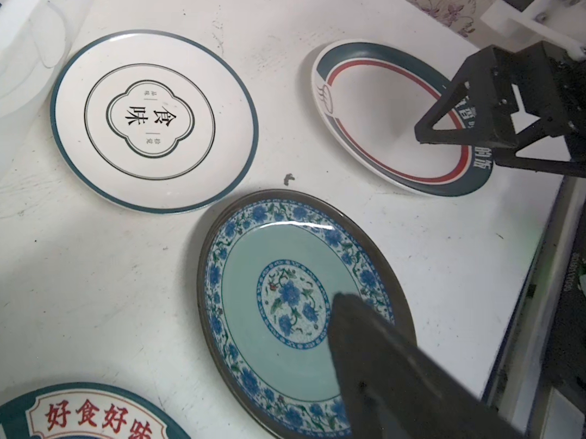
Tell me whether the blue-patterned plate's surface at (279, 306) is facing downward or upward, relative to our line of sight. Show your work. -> Normal (right, down, forward): (0.43, -0.37, -0.82)
Result: Up.
